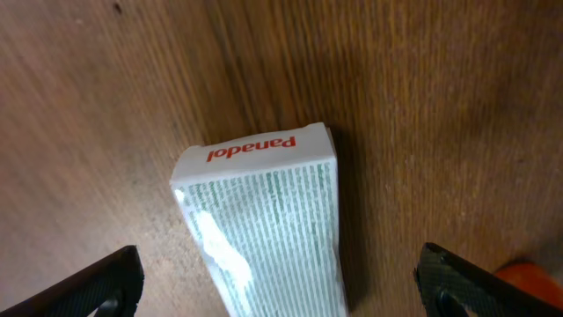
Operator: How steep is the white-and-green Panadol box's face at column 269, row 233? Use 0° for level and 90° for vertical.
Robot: 2°
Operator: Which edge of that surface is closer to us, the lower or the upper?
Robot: upper
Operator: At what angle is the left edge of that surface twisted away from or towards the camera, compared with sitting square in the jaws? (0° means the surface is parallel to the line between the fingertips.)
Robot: towards by 1°
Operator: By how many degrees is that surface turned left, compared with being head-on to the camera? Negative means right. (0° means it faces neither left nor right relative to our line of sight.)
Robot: 2
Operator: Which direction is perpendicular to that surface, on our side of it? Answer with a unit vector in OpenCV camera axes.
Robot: x=0.00, y=0.42, z=-0.91
